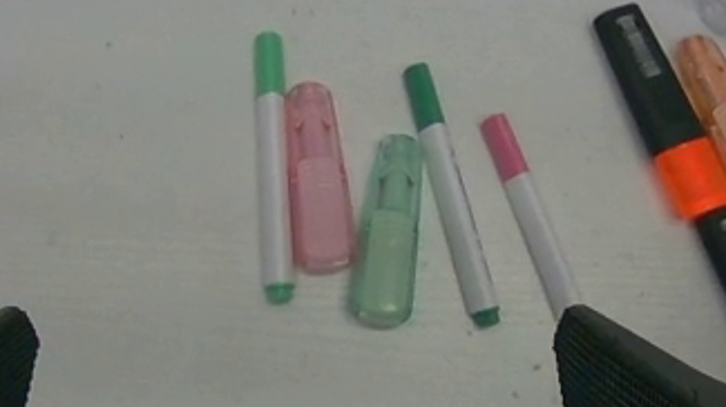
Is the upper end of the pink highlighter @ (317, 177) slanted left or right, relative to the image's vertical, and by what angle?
Left by 5°
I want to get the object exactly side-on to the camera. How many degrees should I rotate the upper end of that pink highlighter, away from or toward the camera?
Turn it toward the camera by 19°
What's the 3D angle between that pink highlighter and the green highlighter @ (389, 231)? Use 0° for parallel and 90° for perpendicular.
12°
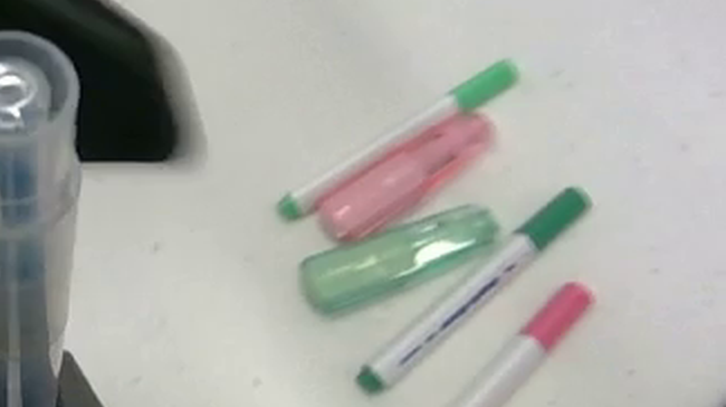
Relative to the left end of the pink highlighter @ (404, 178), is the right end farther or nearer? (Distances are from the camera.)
Farther
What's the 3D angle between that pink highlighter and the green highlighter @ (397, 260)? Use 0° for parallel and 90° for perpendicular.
14°
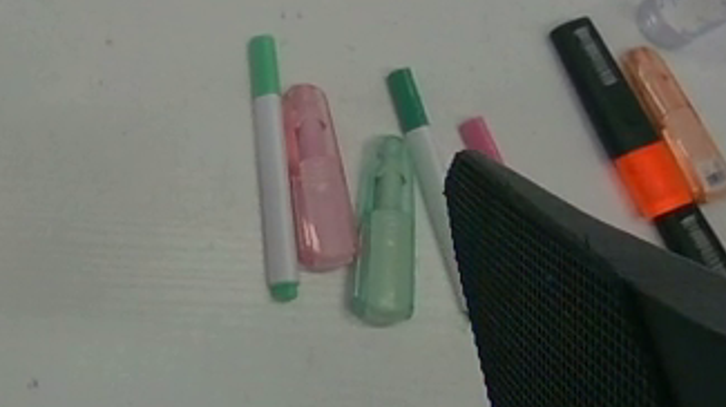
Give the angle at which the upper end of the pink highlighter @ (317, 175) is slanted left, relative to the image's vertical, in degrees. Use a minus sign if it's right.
10
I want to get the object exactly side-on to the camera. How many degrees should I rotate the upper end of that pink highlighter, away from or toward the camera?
Turn it toward the camera by 15°
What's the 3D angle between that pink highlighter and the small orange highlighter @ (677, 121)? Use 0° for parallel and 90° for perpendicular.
14°
